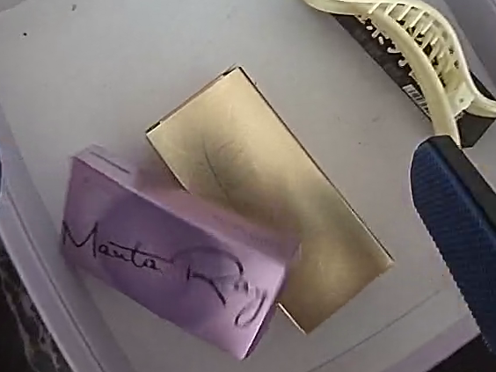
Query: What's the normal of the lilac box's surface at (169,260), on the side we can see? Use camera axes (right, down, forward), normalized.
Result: (-0.31, 0.29, -0.90)
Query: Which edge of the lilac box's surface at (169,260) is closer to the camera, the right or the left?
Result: Right
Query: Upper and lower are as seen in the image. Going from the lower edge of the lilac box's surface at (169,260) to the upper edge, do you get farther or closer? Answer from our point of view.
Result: Closer
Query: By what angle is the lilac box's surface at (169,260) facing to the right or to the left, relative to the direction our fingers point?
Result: 25 degrees left
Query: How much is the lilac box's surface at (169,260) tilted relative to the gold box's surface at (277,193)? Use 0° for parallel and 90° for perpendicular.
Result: 30 degrees
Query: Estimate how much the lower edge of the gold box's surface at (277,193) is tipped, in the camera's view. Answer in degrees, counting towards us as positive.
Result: -2
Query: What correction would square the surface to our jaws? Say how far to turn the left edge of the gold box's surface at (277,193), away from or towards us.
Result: Turn it 1 degree away from us
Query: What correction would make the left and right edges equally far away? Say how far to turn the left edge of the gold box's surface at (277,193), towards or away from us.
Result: Turn it 10 degrees away from us
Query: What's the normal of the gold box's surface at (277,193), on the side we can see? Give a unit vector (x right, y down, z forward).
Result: (0.12, 0.02, -0.99)
